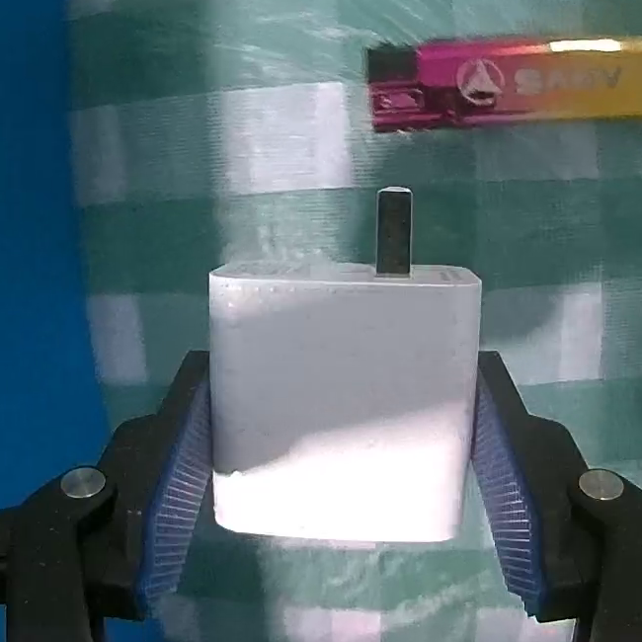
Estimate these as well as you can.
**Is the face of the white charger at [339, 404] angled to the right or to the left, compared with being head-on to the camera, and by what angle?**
4° left.

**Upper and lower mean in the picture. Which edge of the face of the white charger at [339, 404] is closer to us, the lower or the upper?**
Upper.

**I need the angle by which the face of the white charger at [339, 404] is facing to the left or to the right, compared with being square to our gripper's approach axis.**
4° left.

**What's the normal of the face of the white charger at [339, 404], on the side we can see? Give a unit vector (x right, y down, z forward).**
(-0.10, 0.21, -0.97)

